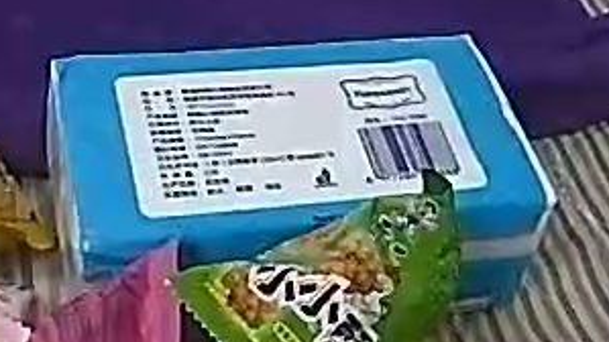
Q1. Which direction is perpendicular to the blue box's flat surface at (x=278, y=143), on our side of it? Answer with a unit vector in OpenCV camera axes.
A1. (0.15, -0.69, -0.71)

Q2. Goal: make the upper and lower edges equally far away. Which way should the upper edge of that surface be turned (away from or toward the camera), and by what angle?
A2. turn it 45 degrees toward the camera

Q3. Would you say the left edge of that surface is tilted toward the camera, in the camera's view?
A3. yes

